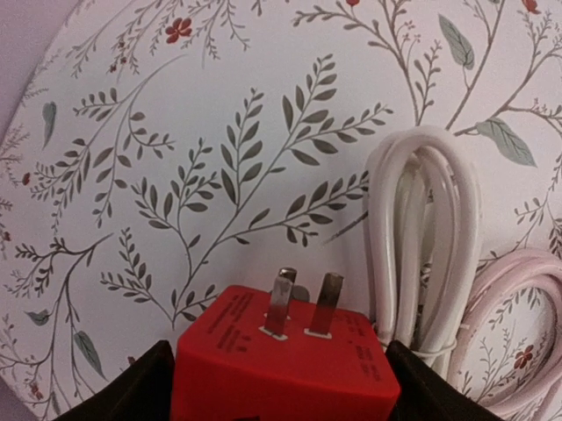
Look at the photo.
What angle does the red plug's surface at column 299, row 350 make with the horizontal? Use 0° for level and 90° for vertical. 89 degrees
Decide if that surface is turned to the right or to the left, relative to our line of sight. To the right
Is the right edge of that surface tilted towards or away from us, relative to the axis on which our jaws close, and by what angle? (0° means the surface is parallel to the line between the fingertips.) Away from us by 12 degrees
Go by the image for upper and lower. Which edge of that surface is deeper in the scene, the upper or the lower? The upper edge
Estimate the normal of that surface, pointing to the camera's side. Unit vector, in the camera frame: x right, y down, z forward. x=0.21, y=-0.97, z=-0.08
